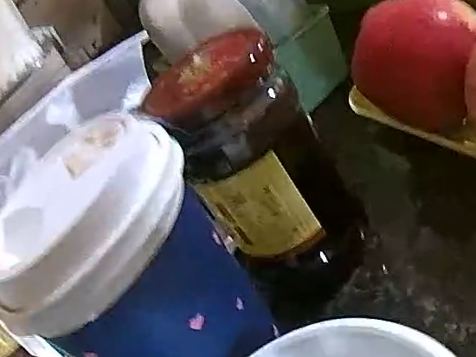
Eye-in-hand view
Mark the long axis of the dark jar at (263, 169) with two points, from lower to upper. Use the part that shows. (333, 292) and (197, 45)
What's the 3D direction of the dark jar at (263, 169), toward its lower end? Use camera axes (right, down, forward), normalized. [0.46, 0.76, 0.46]
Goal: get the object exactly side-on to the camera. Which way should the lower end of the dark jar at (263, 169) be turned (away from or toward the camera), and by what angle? Turn it 30 degrees toward the camera.
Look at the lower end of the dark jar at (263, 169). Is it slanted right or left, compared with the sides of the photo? Right.
